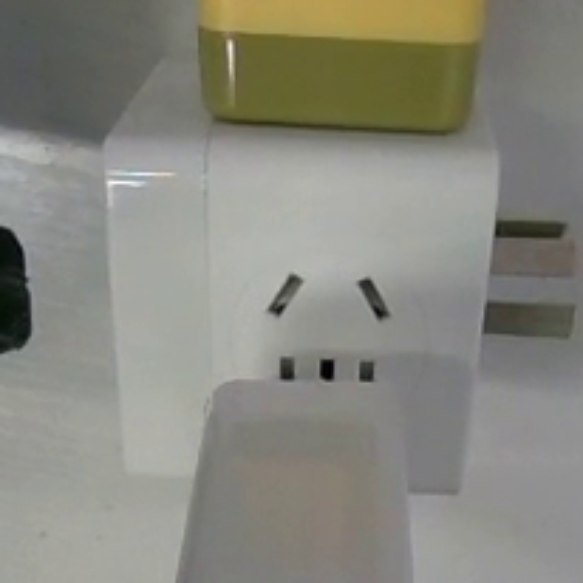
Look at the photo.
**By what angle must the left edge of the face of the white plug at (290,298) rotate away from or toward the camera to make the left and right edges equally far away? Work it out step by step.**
Normal (right, down, forward): (-0.07, 0.38, -0.92)
Result: turn it toward the camera by 4°

